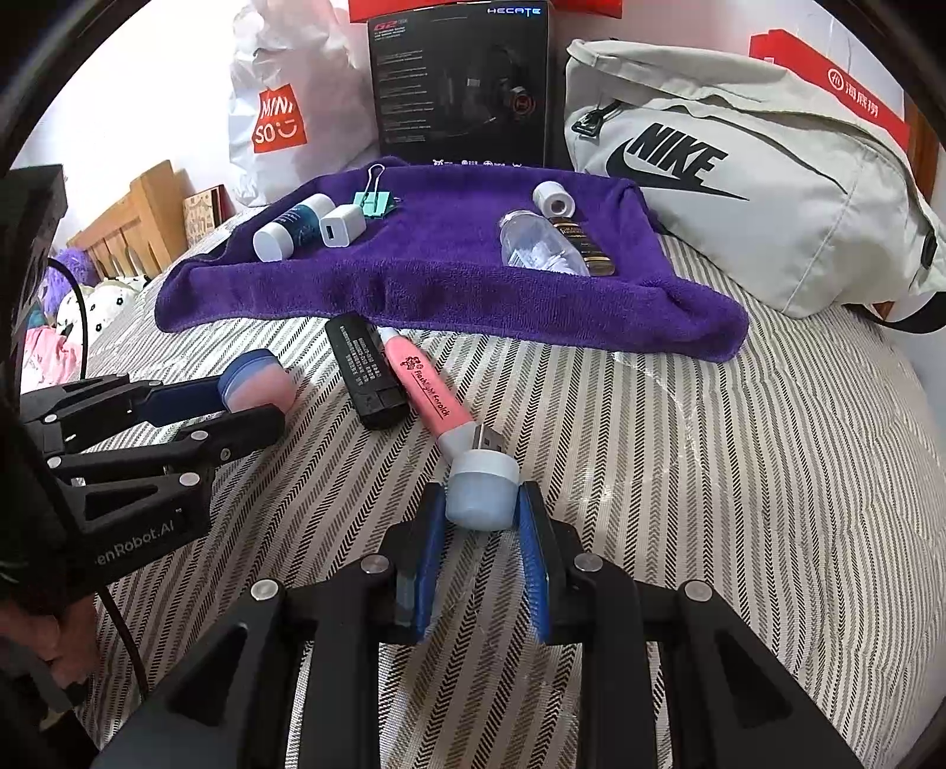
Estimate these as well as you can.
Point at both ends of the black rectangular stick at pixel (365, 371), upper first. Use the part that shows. (342, 313) and (389, 429)
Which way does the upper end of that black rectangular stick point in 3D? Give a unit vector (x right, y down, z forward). x=-0.46, y=-0.64, z=0.61
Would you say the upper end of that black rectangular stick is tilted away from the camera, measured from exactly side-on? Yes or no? Yes
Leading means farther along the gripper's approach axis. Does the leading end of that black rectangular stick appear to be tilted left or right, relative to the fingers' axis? Left
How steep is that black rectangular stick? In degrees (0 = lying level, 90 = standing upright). 0°
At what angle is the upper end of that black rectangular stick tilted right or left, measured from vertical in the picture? 22° left
